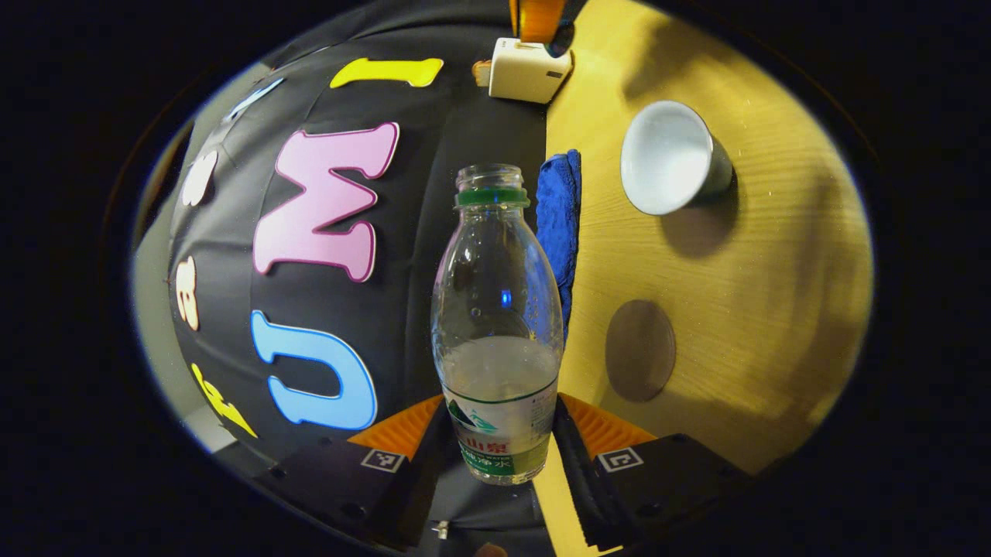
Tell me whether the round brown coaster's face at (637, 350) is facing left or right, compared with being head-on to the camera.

left

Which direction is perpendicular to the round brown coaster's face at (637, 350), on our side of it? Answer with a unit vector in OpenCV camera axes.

[-0.99, -0.08, -0.11]

